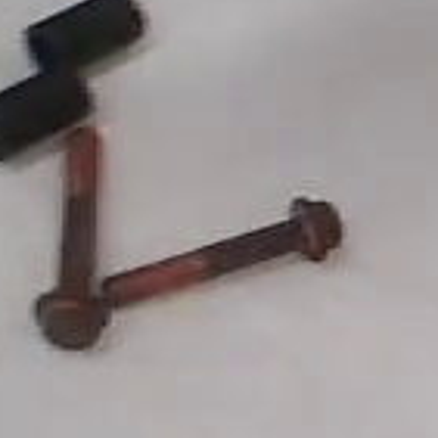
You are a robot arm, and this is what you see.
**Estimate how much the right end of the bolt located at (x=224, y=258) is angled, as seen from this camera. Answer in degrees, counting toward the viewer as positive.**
-22

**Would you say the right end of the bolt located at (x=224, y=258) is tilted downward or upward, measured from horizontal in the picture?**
up

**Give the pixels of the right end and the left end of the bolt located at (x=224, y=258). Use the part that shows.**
(x=341, y=221) and (x=104, y=297)

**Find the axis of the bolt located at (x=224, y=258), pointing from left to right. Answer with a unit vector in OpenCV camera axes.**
[0.89, -0.28, 0.37]

